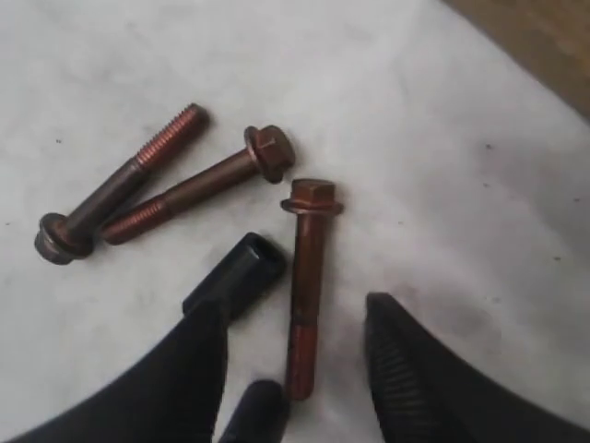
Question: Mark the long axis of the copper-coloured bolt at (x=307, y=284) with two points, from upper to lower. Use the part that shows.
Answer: (x=315, y=179) and (x=299, y=400)

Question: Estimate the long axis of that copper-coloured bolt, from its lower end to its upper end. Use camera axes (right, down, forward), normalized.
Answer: (0.07, -0.99, -0.15)

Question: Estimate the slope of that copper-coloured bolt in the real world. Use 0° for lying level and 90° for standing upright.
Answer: 3 degrees

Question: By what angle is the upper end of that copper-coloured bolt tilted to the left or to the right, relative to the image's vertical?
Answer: To the right by 4 degrees

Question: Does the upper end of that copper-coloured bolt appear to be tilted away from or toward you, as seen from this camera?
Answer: Toward me

